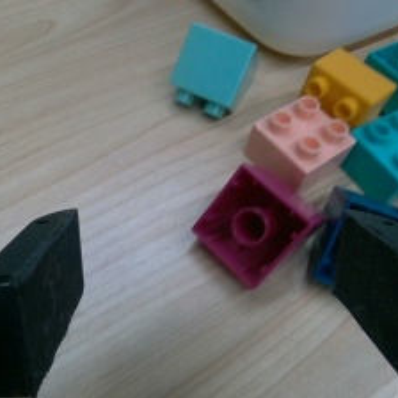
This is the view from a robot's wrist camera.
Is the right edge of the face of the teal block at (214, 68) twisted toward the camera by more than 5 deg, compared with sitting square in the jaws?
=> yep
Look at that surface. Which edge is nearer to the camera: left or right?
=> the right edge
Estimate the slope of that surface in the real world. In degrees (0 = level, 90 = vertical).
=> 42 deg
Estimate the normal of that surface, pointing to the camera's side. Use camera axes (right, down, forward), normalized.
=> (-0.18, 0.07, -0.98)
